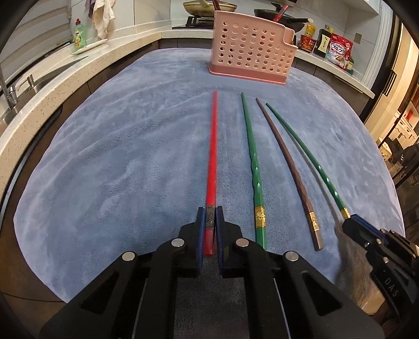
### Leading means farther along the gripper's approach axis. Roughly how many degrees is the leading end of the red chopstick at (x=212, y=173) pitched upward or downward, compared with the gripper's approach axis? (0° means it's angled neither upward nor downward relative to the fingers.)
up by 38°

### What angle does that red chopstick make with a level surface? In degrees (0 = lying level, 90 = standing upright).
2°

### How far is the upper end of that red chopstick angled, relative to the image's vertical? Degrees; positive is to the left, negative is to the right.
-3

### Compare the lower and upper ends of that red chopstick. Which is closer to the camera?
lower

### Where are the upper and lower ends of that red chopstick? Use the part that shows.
(x=215, y=90) and (x=208, y=256)

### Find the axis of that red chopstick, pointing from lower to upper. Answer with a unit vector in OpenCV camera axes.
x=0.05, y=-0.80, z=0.60

